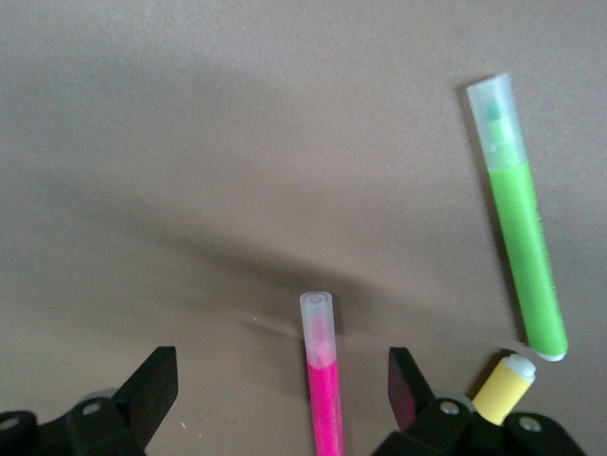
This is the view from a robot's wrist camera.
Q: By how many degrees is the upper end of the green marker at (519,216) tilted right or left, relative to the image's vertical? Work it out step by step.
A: Ends: upper (485,80); lower (553,360)
Result: Left by 13 deg.
